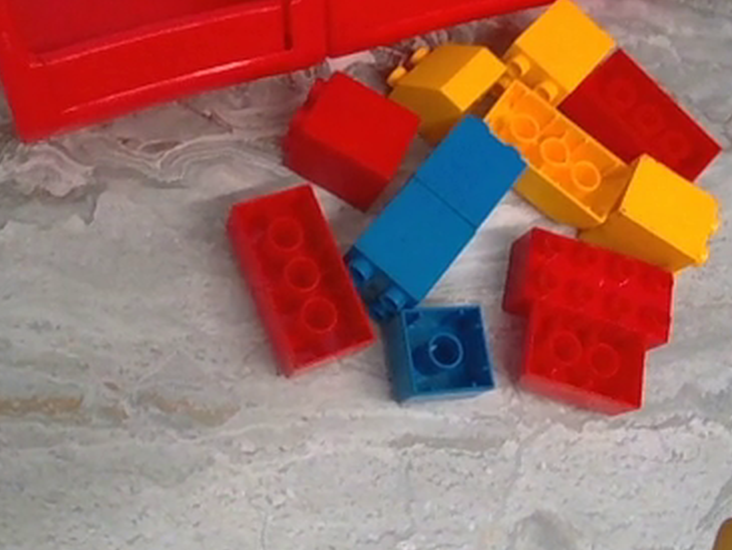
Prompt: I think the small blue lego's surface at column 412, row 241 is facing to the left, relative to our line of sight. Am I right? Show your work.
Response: Normal (right, down, forward): (0.29, -0.31, -0.91)
Result: Nope.

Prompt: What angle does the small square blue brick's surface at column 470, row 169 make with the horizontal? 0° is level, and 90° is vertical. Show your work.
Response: Normal (right, down, forward): (0.30, -0.32, -0.90)
Up: (0.29, -0.31, -0.90)
Result: 1°.

